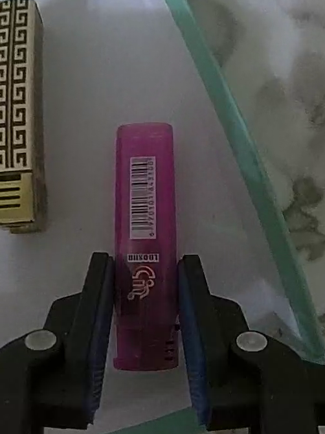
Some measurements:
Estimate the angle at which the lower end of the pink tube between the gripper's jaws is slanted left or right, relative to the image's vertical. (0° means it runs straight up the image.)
right by 1°

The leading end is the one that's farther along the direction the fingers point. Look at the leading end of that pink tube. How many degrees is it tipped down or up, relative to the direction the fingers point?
up by 61°

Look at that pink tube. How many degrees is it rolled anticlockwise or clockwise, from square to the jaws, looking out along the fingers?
anticlockwise by 1°

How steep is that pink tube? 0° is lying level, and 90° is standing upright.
0°

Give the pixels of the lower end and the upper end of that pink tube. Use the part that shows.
(146, 370) and (142, 123)

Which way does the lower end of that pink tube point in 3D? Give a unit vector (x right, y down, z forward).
(0.02, 0.99, -0.10)

